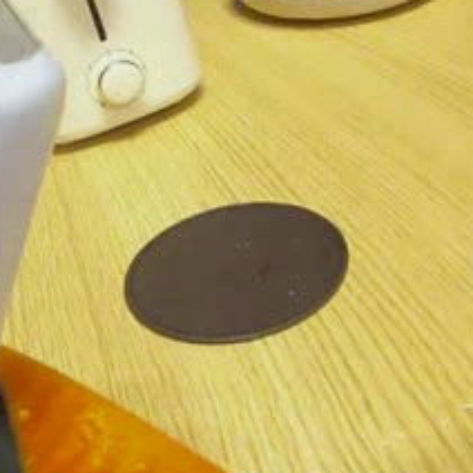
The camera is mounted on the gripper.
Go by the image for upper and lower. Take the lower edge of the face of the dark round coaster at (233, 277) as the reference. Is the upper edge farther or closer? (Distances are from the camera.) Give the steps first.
Normal (right, down, forward): [-0.14, -0.72, -0.68]
Result: Farther.

